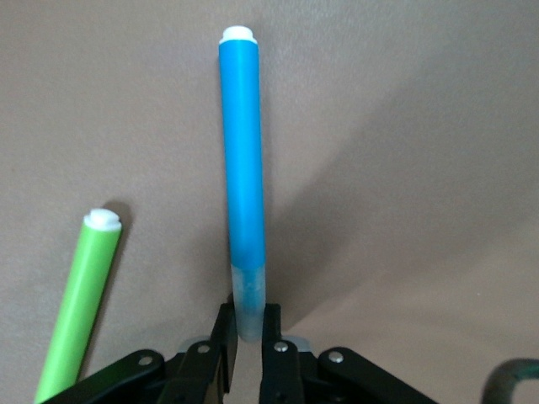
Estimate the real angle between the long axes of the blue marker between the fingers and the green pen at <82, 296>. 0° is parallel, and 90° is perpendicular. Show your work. Ends: lower <250, 341>; upper <237, 26>
Axis, upper to lower (right, down, forward): [0.02, 0.97, 0.25]
Other ends: upper <106, 209>; lower <52, 402>
Other axis, lower to upper: [0.35, -0.92, -0.19]
Result: 22°.
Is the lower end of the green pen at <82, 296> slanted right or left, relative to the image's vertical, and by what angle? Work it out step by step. Ends: lower <52, 402>; upper <106, 209>
Result: Left by 16°.
